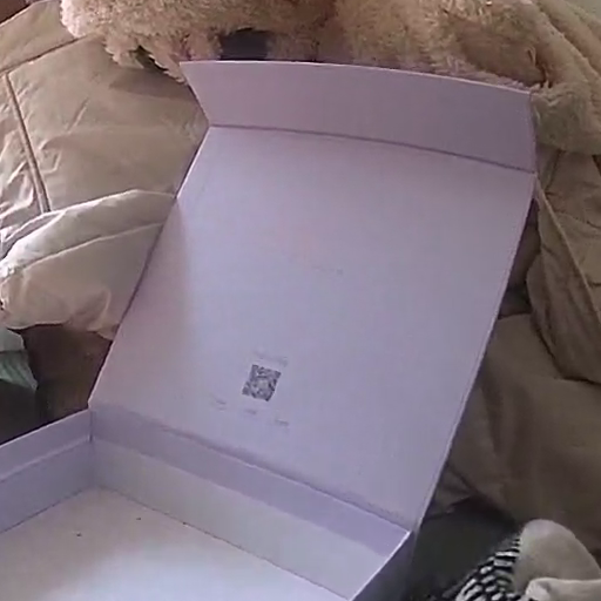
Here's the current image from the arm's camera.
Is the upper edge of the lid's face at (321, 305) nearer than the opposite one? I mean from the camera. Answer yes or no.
no
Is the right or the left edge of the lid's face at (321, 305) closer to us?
right
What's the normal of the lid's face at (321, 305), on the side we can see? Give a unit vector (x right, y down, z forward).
(-0.33, -0.45, -0.83)
